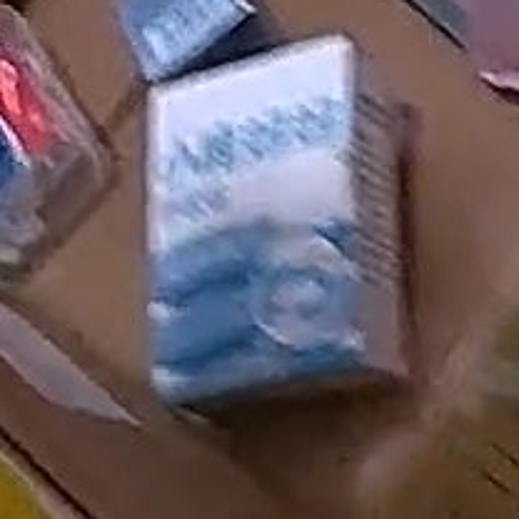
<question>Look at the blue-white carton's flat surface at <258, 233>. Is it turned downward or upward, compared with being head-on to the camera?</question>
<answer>up</answer>
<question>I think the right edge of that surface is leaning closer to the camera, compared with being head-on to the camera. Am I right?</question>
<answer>yes</answer>
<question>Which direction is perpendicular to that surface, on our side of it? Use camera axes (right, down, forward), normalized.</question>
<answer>(-0.55, -0.25, -0.80)</answer>
